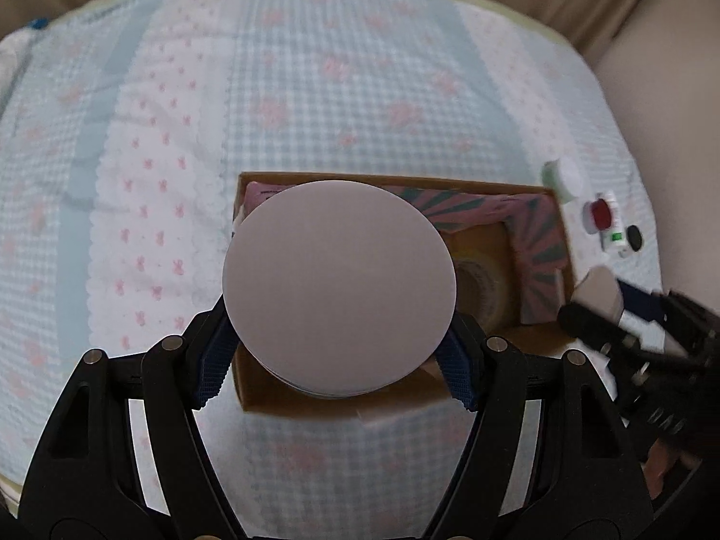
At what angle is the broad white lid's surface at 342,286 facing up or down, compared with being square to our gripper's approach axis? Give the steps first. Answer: Normal (right, down, forward): [0.08, -0.28, -0.96]
Fingers: [-0.09, -0.44, 0.89]
Result: 42° up
